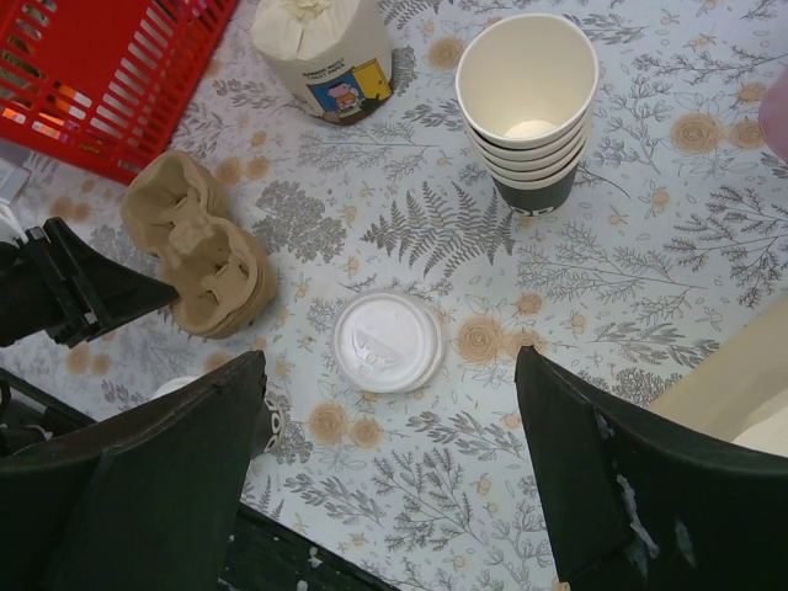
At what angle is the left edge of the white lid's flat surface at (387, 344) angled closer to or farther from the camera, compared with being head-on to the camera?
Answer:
Farther by 5°.
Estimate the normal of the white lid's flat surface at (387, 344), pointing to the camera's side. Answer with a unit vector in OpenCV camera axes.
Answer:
(-0.07, -0.22, -0.97)
